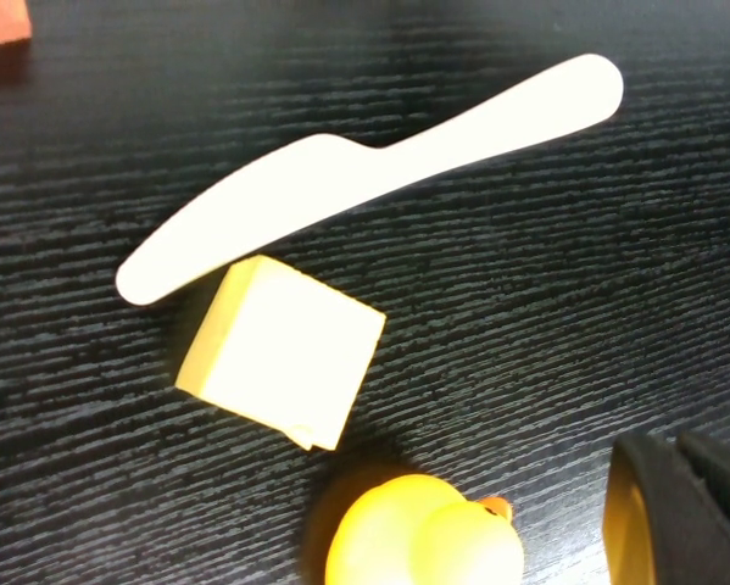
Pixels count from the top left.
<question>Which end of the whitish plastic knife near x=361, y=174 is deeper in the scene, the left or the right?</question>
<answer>the right end</answer>
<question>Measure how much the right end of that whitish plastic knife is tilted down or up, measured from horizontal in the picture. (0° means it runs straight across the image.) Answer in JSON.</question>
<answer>{"direction": "up", "degrees": 19}</answer>
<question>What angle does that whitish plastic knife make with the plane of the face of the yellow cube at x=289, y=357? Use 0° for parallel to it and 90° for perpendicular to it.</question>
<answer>0°</answer>
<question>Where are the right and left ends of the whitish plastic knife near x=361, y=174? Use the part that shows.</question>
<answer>x=622, y=81 and x=106, y=263</answer>
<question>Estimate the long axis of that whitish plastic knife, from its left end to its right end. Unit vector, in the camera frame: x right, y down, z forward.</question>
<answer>(0.84, -0.36, 0.39)</answer>
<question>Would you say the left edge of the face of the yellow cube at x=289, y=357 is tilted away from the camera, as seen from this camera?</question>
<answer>no</answer>
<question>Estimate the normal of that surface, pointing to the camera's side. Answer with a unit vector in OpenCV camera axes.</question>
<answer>(0.40, -0.08, -0.91)</answer>
